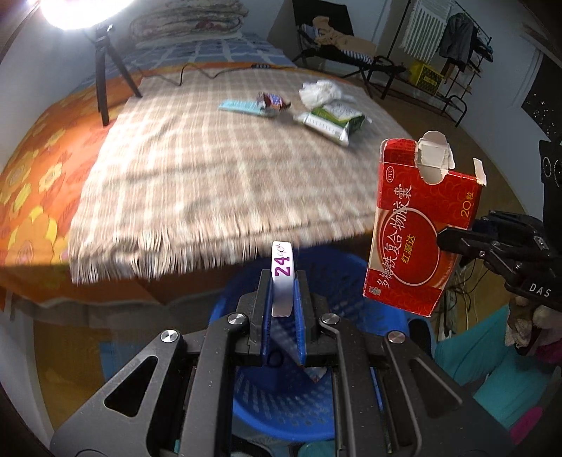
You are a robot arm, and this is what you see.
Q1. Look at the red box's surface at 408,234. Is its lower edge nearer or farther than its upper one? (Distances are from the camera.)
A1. Farther.

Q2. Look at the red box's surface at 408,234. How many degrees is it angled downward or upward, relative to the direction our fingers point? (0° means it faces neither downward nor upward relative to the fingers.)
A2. Downward by 15 deg.

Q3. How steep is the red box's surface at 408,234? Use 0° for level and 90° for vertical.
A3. 76 deg.

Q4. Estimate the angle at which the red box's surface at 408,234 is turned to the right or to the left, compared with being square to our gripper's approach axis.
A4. To the left by 38 deg.

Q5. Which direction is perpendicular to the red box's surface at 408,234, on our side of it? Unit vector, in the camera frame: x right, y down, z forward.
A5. (-0.60, 0.42, -0.68)

